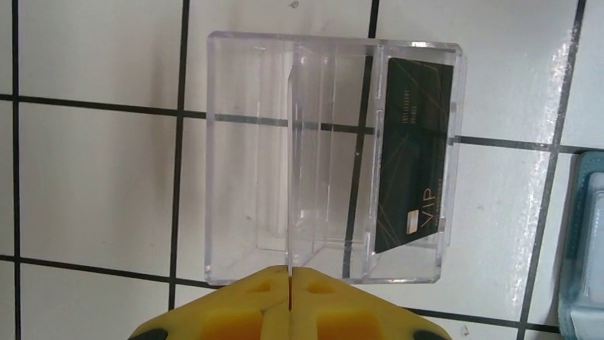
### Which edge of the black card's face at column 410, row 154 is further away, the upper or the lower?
Lower

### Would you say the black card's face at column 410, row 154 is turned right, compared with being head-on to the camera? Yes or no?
Yes

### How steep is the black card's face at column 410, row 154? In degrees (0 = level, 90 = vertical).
29 degrees

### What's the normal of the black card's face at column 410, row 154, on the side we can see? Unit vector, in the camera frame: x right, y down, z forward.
[0.44, 0.23, -0.87]

